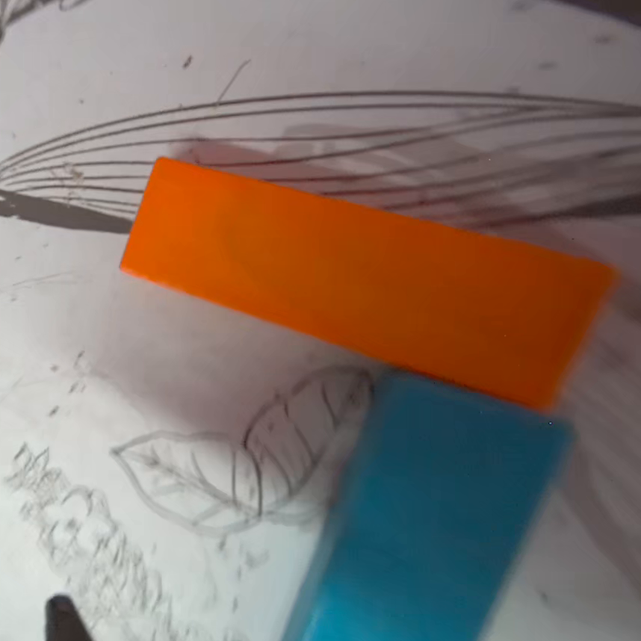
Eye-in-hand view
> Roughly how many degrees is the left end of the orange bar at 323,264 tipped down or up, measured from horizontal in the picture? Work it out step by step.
Ends: left 139,207; right 588,346
Result: 17° up
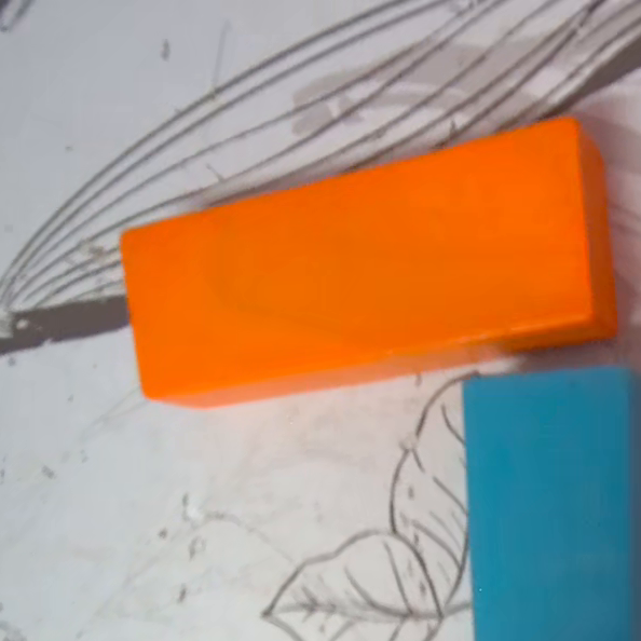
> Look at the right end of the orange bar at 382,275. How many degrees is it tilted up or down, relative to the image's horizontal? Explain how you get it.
Ends: right 613,224; left 115,333
Result: 12° up
